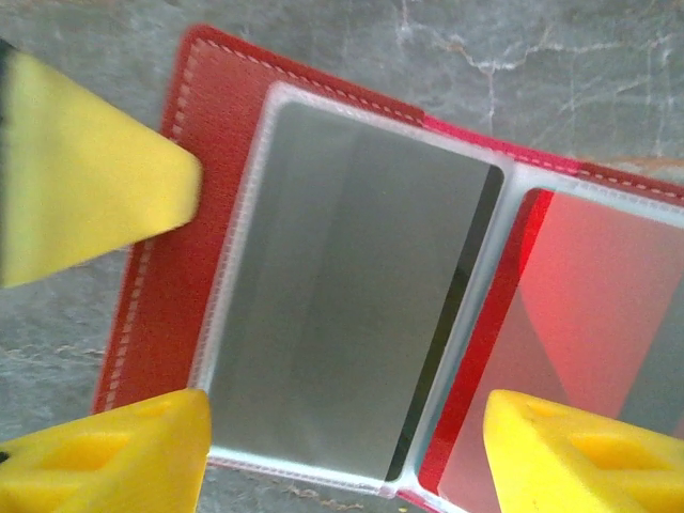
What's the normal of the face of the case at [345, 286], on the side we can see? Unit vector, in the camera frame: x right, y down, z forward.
(-0.01, 0.17, -0.98)

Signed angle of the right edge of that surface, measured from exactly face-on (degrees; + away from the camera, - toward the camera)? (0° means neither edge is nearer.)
0

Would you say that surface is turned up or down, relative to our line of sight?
Down

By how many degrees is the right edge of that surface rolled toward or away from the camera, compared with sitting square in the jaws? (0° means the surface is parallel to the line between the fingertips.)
0°

